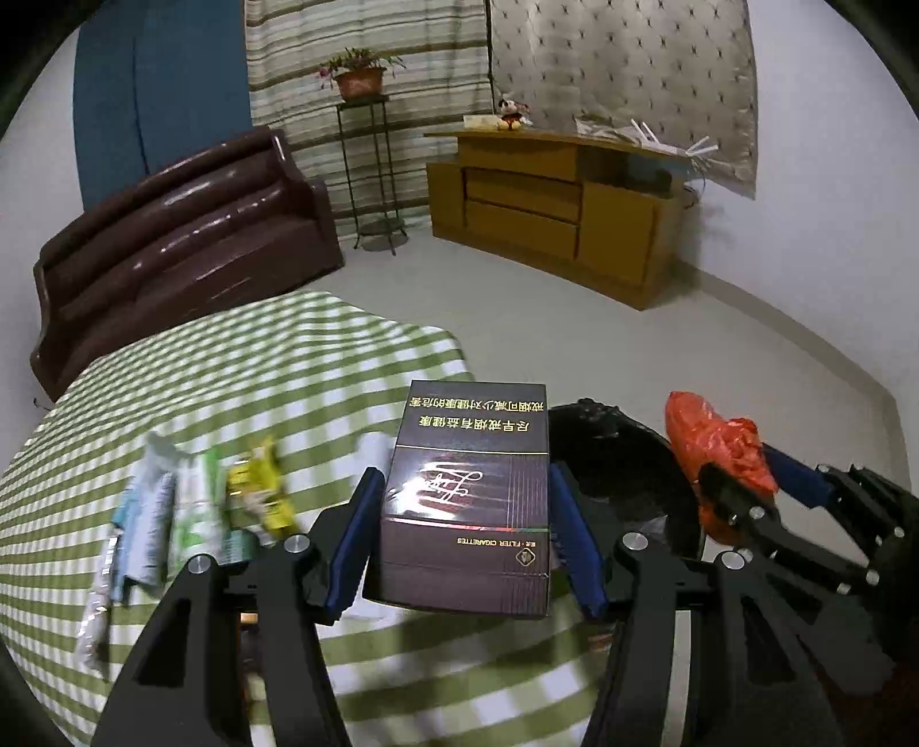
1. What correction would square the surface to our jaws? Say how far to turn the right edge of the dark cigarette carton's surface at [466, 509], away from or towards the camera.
Turn it 6 deg away from the camera
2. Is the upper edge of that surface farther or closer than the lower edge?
Farther
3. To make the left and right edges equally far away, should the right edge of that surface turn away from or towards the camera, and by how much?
Turn it 6 deg away from the camera
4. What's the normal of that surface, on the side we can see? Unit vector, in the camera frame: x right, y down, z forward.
(-0.11, -0.65, -0.75)
